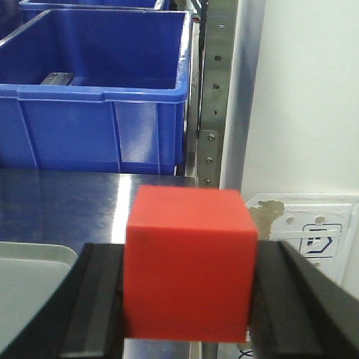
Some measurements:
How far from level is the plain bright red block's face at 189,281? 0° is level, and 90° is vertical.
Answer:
86°
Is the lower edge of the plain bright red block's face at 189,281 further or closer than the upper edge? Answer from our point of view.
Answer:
further
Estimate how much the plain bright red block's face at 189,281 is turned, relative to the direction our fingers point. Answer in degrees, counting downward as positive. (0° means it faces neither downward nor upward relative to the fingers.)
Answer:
2
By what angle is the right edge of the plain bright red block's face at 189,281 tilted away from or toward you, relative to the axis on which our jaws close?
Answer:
4° away
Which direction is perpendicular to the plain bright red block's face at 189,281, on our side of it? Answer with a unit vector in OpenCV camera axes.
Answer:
x=0.06, y=0.42, z=-0.91
